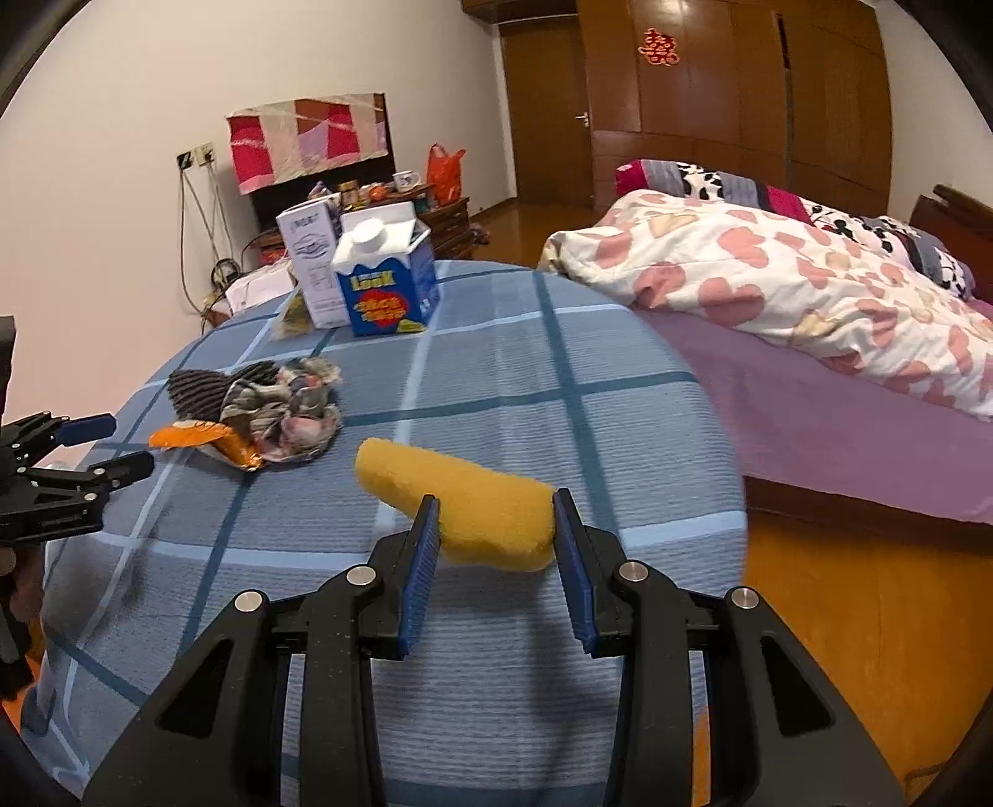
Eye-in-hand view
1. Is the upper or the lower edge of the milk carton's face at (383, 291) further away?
lower
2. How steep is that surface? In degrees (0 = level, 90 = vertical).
89°
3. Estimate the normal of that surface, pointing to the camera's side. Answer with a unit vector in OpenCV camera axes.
[-0.07, 0.62, -0.78]
